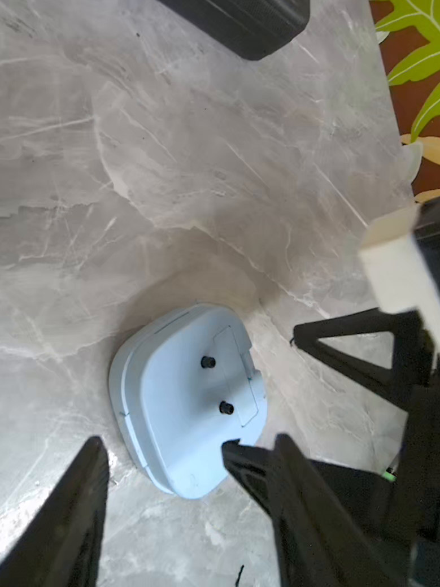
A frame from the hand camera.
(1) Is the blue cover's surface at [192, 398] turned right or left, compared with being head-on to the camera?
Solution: right
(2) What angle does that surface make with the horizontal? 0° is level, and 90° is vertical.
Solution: 2°
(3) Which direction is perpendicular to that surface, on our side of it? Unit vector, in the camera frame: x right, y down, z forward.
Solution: x=0.66, y=-0.07, z=-0.75
